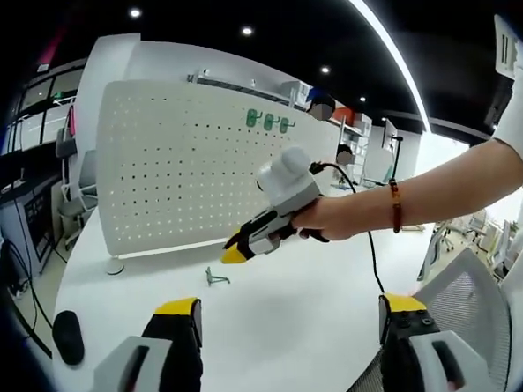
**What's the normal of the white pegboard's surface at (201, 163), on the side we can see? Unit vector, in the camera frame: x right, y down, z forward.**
(0.55, 0.28, -0.78)

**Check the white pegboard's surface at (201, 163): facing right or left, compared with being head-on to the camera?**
right

